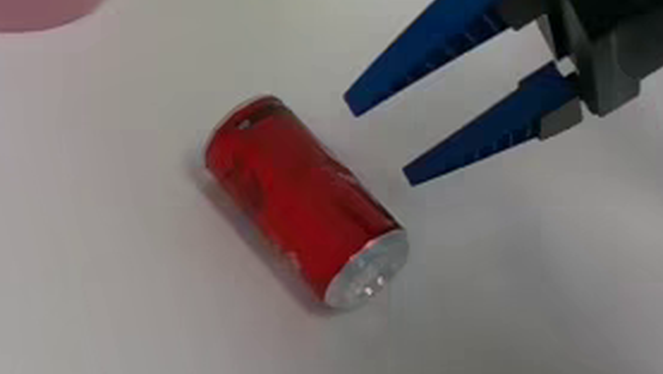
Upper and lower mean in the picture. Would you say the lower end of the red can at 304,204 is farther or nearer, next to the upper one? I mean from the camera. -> Nearer
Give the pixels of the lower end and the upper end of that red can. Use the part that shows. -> 384,285 and 222,122
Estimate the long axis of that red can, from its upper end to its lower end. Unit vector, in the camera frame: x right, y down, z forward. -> x=0.65, y=0.64, z=-0.41
